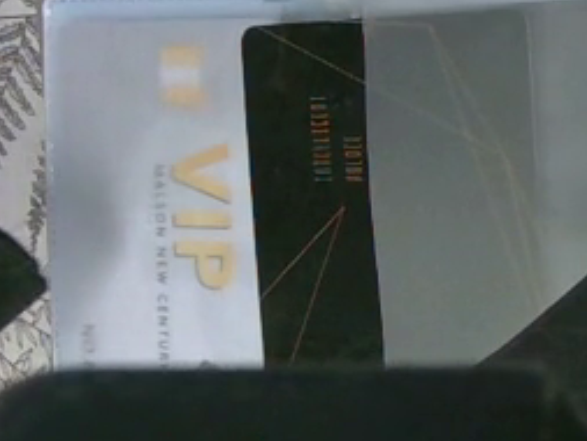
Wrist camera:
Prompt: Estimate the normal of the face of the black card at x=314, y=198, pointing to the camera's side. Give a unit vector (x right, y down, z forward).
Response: (-0.65, 0.18, -0.73)

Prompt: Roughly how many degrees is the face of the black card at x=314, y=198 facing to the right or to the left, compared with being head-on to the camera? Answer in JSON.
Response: {"direction": "left", "degrees": 41}

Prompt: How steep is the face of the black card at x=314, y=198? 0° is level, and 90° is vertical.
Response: 2°

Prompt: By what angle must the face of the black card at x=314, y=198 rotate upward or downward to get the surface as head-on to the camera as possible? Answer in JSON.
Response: {"turn": "up", "degrees": 13}

